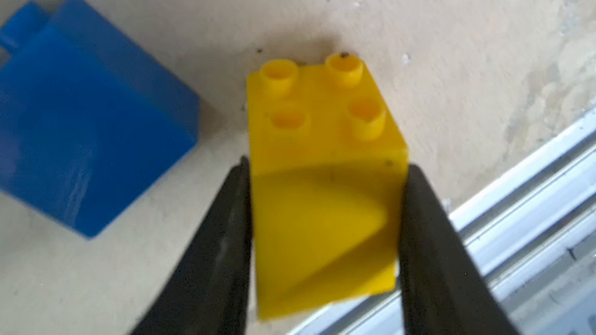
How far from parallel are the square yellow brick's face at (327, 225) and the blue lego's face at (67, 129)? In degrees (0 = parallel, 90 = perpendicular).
6°.
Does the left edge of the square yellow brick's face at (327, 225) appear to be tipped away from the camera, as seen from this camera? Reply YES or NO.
NO
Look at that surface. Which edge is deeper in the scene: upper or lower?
Lower.
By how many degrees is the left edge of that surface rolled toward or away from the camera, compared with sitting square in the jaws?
11° toward.
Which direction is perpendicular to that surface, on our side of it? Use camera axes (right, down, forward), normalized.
[0.14, 0.63, -0.77]
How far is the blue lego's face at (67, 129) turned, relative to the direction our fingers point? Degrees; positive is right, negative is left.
15
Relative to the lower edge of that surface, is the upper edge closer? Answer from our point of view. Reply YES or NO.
YES
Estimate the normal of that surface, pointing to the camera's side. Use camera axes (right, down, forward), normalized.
[0.21, 0.67, -0.71]
